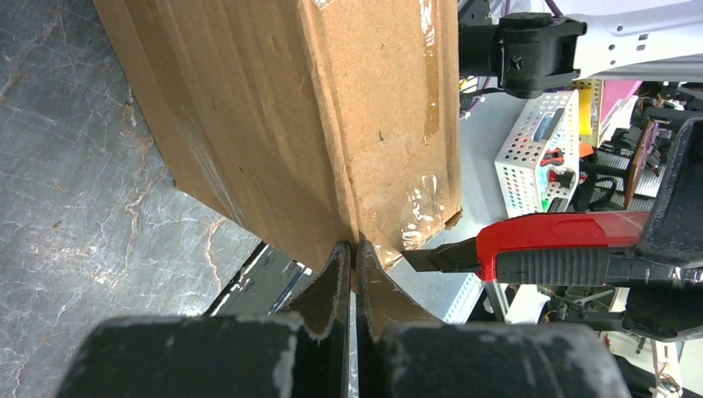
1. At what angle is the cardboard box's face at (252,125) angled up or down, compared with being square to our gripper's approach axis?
up by 12°
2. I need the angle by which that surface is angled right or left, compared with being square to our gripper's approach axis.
left by 43°
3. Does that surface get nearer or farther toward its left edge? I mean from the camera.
farther
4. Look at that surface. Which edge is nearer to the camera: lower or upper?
upper
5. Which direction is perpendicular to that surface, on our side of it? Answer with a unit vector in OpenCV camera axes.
x=-0.68, y=0.46, z=-0.57
